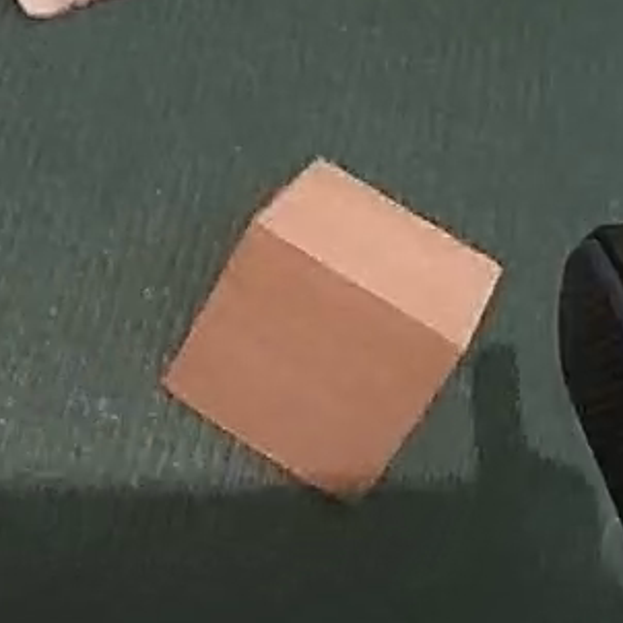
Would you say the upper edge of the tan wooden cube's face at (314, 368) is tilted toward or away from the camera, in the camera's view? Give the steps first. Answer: Normal (right, down, forward): [-0.22, 0.38, -0.90]
Result: toward the camera
